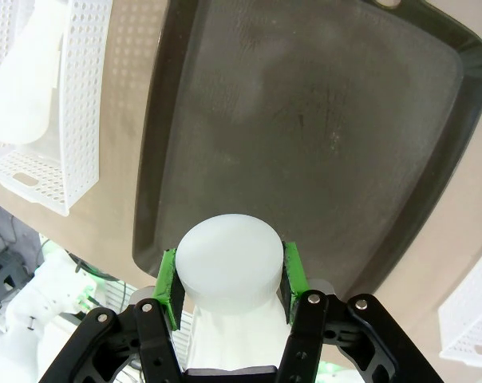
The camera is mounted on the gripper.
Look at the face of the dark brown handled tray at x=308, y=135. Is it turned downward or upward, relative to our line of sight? down
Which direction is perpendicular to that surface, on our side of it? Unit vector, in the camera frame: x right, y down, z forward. (-0.23, 0.44, -0.87)
